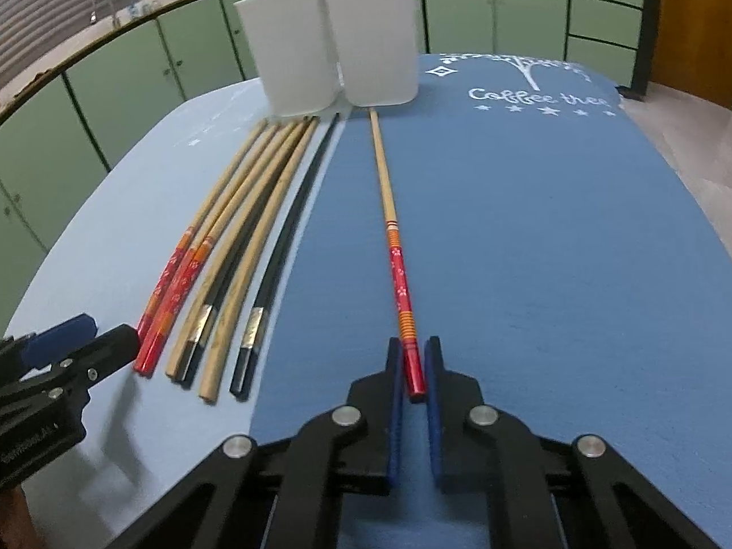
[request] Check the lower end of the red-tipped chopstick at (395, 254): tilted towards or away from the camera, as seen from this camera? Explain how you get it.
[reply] Ends: lower (419, 401); upper (373, 107)
Axis, upper to lower (right, down, forward): x=0.06, y=0.75, z=-0.65
Result: Towards
